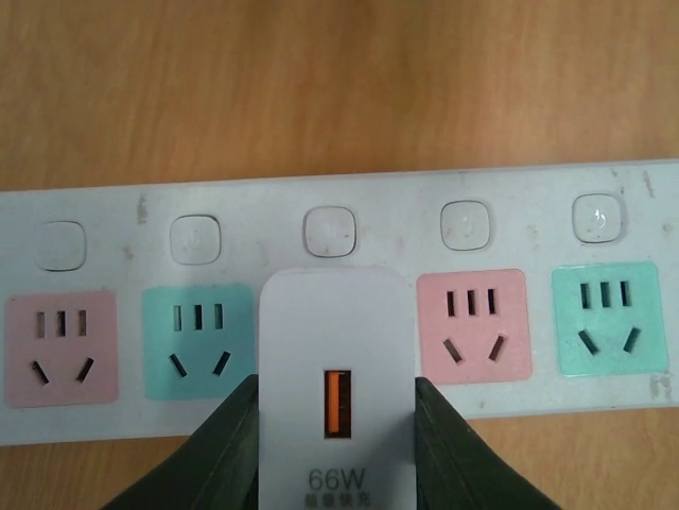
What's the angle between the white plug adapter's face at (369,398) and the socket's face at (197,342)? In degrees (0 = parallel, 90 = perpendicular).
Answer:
2°
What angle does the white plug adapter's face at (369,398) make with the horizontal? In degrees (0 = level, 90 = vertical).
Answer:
2°
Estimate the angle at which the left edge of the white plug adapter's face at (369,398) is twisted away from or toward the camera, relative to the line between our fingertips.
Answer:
2° toward the camera
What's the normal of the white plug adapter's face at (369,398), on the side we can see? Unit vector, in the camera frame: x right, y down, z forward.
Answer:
x=0.03, y=-0.07, z=-1.00
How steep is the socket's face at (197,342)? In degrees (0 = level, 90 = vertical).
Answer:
1°
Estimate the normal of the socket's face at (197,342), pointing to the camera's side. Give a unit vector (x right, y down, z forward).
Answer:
x=0.02, y=-0.03, z=-1.00
